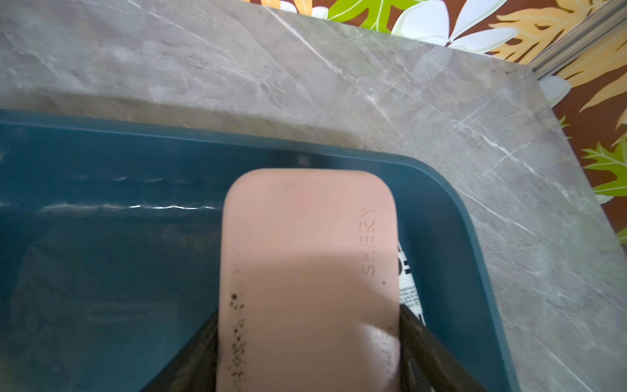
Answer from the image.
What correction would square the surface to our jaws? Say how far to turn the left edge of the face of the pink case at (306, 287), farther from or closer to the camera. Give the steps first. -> Normal (right, down, forward): (0.12, -0.14, -0.98)
Line between the fingertips: (1.00, 0.00, 0.01)
Result: turn it farther from the camera by 7 degrees
